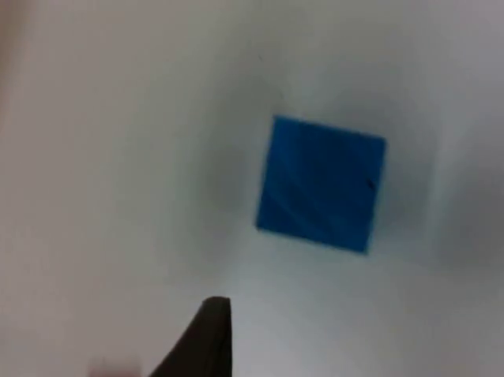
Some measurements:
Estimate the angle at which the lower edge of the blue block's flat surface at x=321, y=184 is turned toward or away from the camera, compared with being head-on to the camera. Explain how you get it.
Normal (right, down, forward): [-0.04, -0.10, -0.99]
Result: 6° toward the camera
